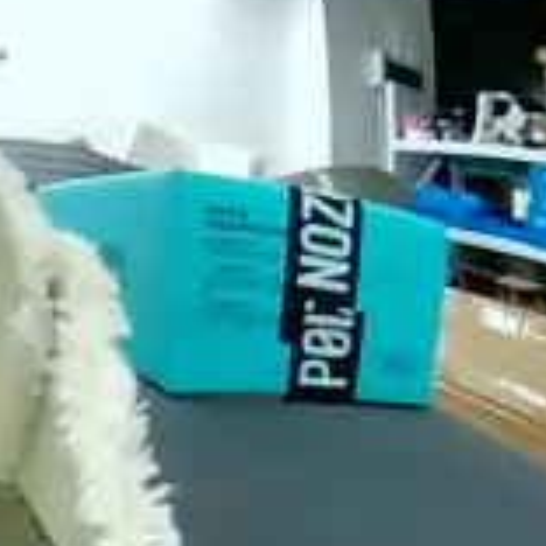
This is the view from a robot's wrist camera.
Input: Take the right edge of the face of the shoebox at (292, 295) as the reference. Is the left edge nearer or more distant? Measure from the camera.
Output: nearer
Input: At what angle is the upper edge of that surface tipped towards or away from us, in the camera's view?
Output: towards us by 9°
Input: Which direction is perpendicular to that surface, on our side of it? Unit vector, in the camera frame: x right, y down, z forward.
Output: x=0.51, y=0.10, z=-0.86
